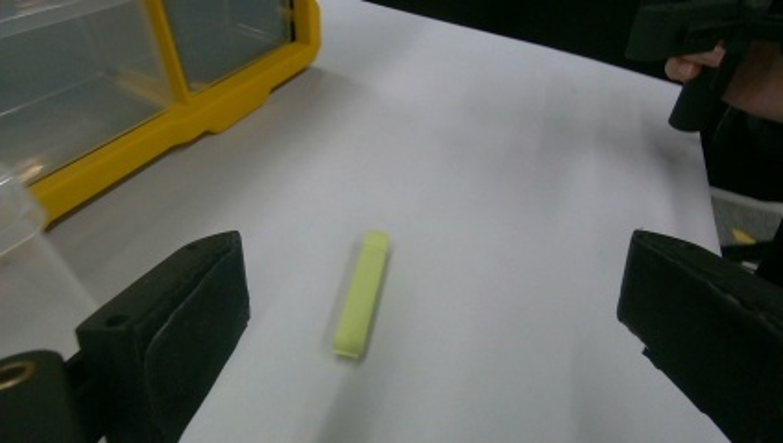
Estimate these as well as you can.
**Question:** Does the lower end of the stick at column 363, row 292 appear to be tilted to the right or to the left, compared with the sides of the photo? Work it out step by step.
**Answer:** Ends: lower column 346, row 356; upper column 379, row 231
Result: To the left

